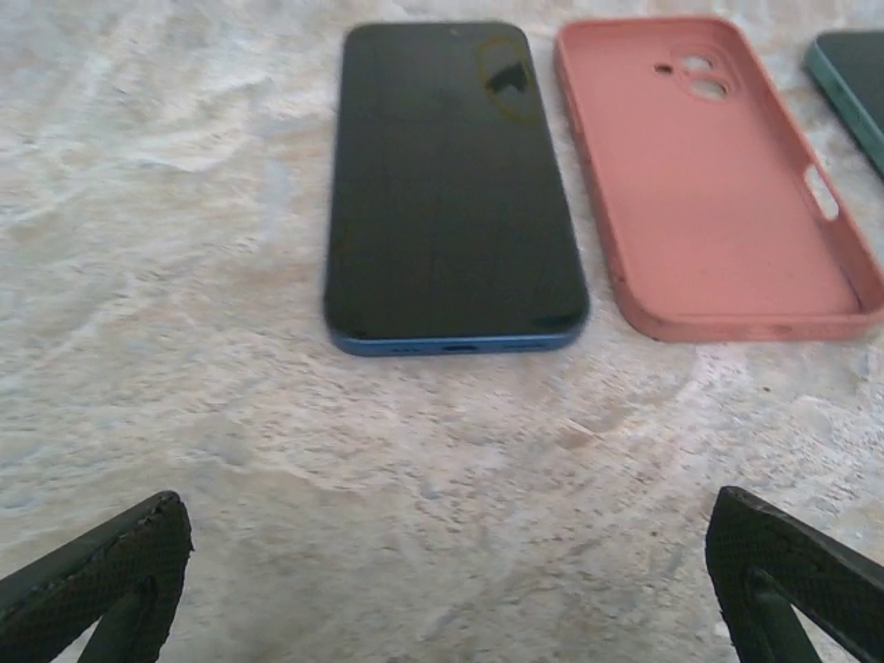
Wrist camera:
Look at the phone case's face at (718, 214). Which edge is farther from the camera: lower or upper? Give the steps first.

Normal (right, down, forward): (0.04, -0.55, -0.84)
Result: The upper edge

